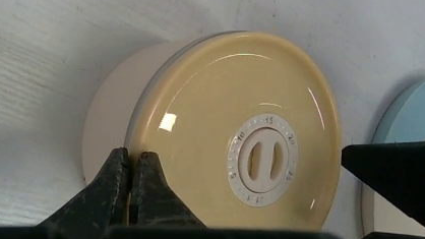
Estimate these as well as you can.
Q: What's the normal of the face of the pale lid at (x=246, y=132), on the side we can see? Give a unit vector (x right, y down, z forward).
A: (0.61, 0.12, -0.79)
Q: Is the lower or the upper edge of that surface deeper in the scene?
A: lower
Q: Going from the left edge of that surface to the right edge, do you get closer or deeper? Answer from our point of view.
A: deeper
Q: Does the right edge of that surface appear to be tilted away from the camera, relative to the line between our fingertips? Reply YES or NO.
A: YES
